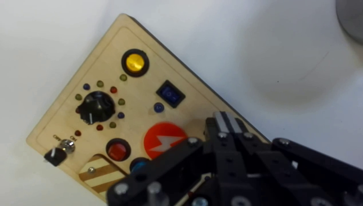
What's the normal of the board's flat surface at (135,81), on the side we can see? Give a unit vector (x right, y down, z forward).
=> (-0.07, 0.23, -0.97)
